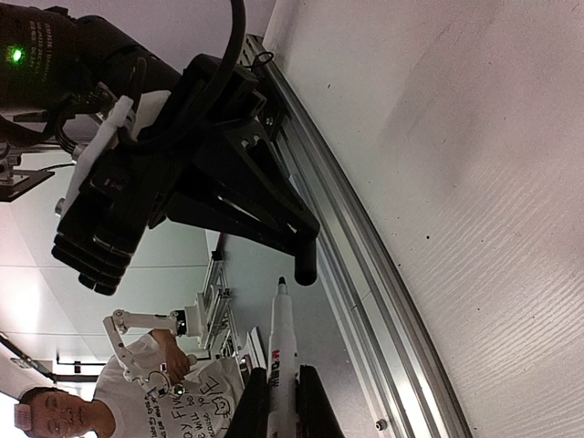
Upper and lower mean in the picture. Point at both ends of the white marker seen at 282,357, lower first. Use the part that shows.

282,437 and 282,277

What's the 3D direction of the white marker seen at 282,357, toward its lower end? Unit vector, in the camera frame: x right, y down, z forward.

x=0.03, y=0.36, z=-0.93

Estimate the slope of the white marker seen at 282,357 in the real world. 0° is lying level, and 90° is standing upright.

22 deg.

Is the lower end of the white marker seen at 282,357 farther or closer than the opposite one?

Closer.

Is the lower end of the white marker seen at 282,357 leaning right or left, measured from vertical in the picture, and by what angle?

0 deg.

